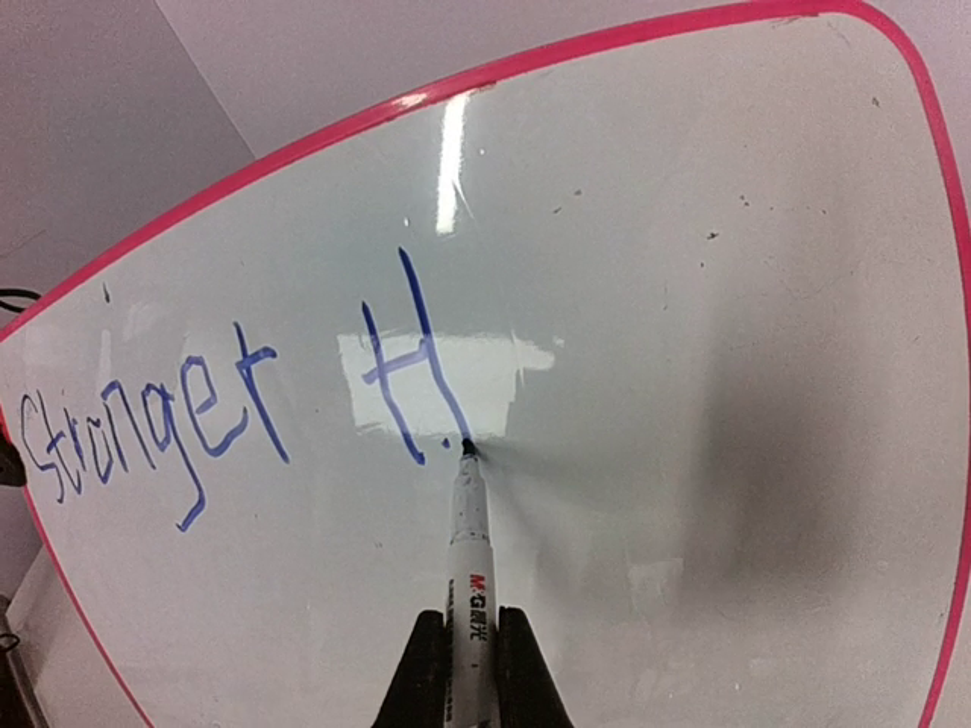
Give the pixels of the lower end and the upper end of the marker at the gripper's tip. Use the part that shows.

<474, 727> and <468, 439>

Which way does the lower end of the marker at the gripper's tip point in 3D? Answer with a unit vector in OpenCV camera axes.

x=0.04, y=0.35, z=-0.94

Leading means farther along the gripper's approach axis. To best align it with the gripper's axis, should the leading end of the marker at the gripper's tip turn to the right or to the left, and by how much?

Turn it 1 deg right.

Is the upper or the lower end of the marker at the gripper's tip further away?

Upper.

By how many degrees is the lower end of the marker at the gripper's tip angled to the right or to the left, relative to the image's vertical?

1 deg right.

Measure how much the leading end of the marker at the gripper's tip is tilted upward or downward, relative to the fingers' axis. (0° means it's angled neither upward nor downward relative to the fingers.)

6 deg down.

